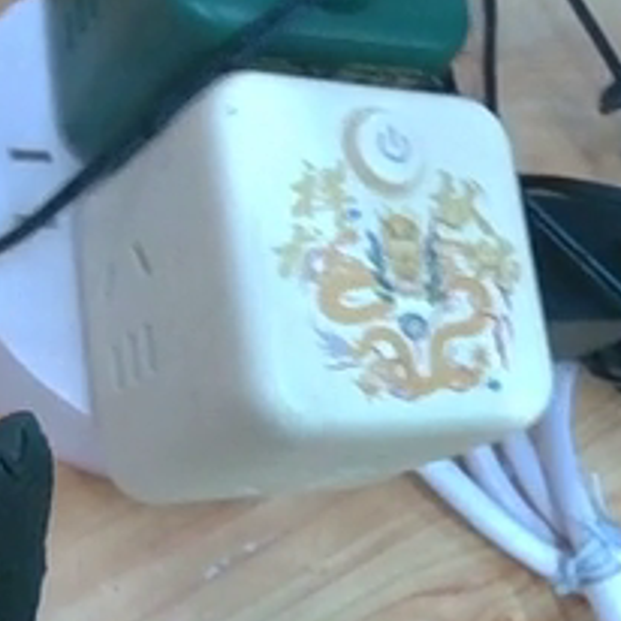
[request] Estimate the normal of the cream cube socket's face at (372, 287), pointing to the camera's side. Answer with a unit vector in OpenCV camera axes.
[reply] [0.48, -0.28, -0.83]
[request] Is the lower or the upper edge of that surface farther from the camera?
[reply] upper
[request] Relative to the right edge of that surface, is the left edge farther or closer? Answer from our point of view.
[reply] closer
